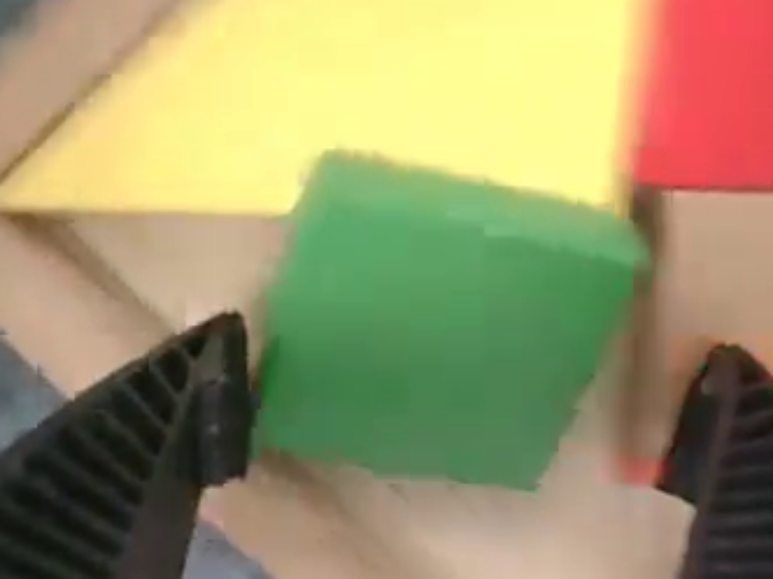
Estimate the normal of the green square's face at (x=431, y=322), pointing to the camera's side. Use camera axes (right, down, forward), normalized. [0.07, 0.49, -0.87]
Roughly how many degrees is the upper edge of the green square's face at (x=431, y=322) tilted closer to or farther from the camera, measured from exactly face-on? 31° closer to the camera
